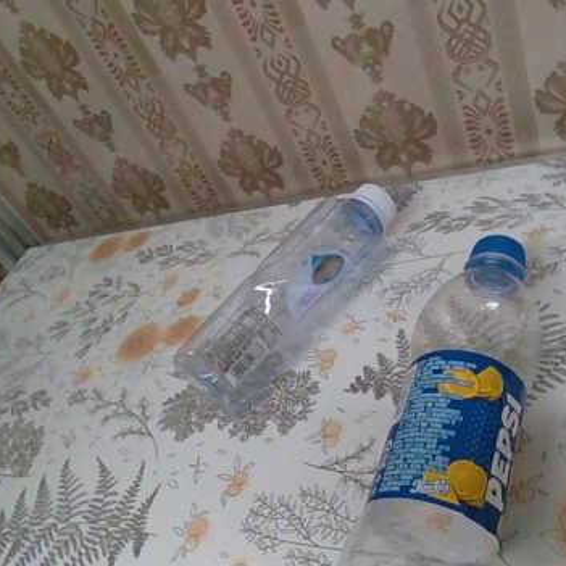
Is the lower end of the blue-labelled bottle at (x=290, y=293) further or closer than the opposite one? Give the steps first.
Ends: lower (x=202, y=395); upper (x=381, y=188)
Axis, upper to lower (right, down, forward): x=-0.58, y=0.65, z=-0.49
Result: closer
